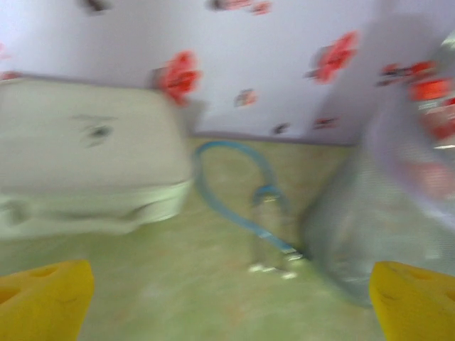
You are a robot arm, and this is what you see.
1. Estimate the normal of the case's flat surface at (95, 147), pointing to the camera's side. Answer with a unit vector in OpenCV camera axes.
(0.34, -0.66, -0.67)
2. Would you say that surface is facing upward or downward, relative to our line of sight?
Upward.
